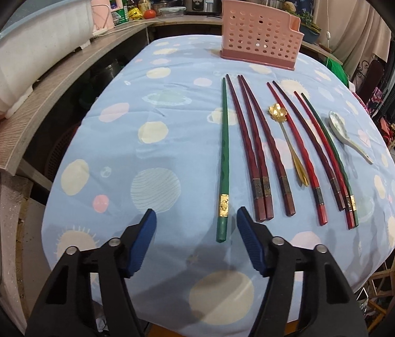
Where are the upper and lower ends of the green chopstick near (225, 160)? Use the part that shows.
(223, 77) and (221, 242)
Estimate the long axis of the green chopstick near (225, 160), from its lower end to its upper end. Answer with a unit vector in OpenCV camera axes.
[0.10, -0.86, 0.50]
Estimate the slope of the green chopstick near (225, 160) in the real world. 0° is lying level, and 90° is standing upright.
1°
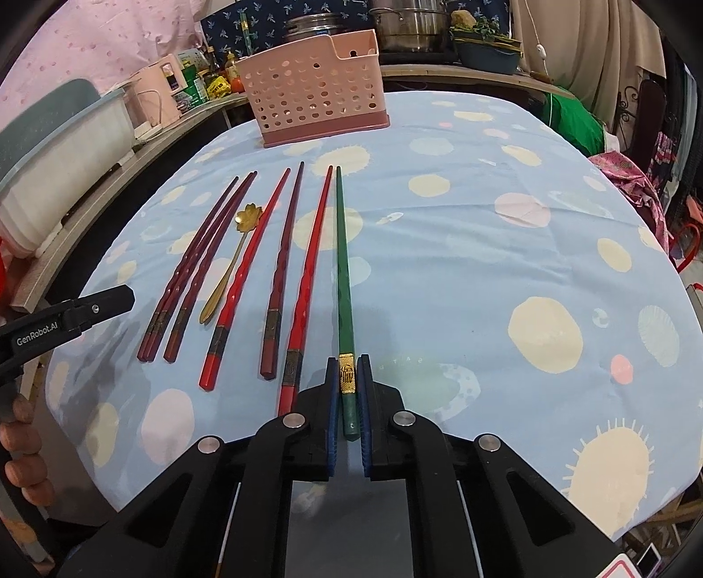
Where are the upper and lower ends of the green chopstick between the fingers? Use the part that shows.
(338, 166) and (351, 440)
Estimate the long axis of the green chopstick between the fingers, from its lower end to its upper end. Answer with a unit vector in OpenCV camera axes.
[-0.05, -0.74, 0.67]
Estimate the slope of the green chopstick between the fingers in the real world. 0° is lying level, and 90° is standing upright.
3°
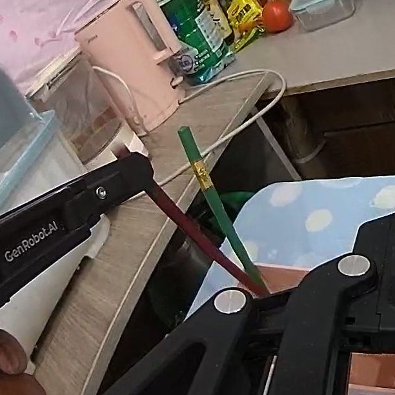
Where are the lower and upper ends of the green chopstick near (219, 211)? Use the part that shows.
(264, 292) and (181, 126)
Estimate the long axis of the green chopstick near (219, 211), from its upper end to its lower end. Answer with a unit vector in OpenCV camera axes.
[0.42, 0.87, 0.26]
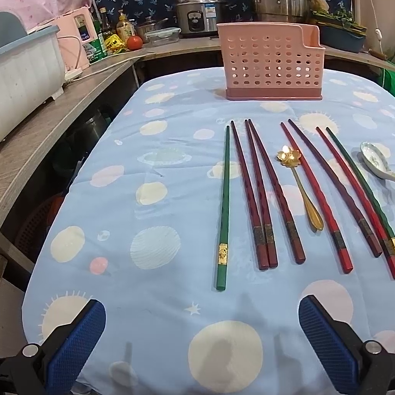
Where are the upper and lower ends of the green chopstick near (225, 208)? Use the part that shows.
(227, 125) and (220, 290)
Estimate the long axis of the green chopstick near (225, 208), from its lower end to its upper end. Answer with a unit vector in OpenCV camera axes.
[0.11, -0.71, 0.70]
